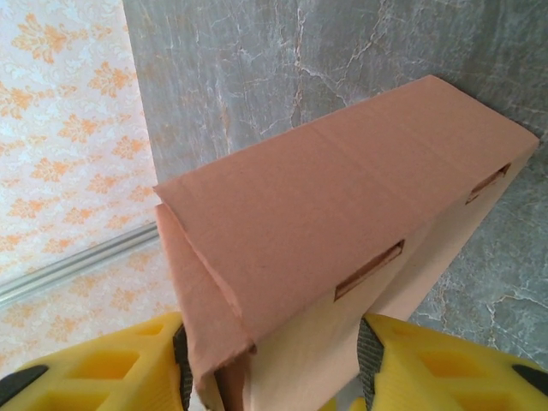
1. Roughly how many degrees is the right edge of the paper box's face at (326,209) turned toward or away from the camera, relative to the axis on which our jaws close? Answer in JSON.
{"direction": "toward", "degrees": 1}
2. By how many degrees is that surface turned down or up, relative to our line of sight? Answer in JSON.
{"direction": "up", "degrees": 39}
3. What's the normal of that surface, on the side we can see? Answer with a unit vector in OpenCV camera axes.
(-0.03, -0.64, -0.77)
